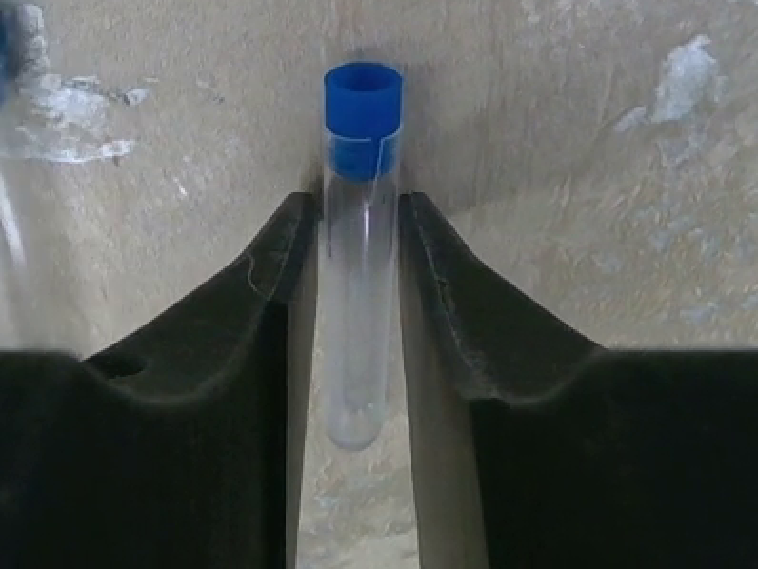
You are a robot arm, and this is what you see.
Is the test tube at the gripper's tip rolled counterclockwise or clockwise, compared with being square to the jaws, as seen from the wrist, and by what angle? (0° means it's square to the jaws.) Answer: Clockwise by 2°
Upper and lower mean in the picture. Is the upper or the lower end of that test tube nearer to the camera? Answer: The upper end
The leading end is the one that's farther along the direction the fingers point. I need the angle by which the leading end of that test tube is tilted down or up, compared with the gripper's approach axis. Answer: Up by 72°
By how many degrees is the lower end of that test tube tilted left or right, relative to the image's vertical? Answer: Left by 1°
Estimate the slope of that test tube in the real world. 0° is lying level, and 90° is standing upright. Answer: 6°
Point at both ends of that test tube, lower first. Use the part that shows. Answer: [353, 450] and [363, 63]
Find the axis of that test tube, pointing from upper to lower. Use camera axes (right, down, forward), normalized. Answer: (-0.03, 0.72, 0.70)
